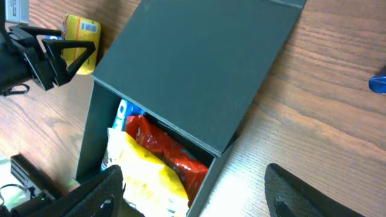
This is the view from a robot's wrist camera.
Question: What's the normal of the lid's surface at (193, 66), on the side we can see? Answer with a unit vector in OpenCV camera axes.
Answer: (-0.25, -0.27, -0.93)

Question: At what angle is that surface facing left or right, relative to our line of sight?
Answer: Left by 16 degrees.

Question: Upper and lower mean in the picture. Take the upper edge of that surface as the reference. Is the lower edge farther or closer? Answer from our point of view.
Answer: Closer.

